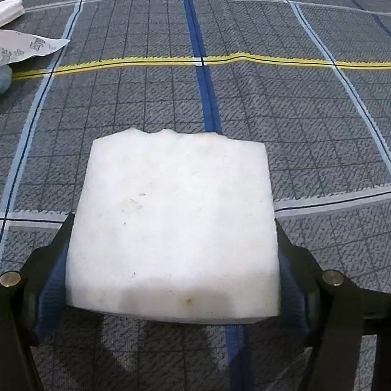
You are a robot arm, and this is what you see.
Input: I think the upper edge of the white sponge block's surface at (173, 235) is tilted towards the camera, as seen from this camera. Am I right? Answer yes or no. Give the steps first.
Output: Normal (right, down, forward): (0.10, -0.44, -0.89)
Result: no
